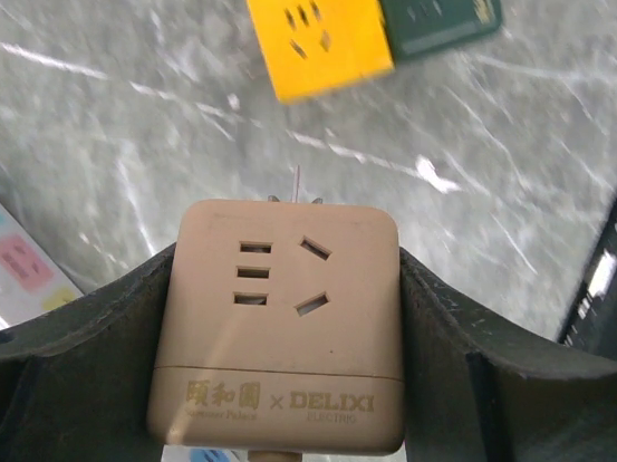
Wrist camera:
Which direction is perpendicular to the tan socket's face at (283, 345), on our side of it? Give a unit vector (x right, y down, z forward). [0.03, -0.45, -0.89]
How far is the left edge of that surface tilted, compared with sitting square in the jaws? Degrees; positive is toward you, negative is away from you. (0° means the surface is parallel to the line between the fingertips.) 1
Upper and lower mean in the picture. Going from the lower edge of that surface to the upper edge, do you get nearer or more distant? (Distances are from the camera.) More distant.
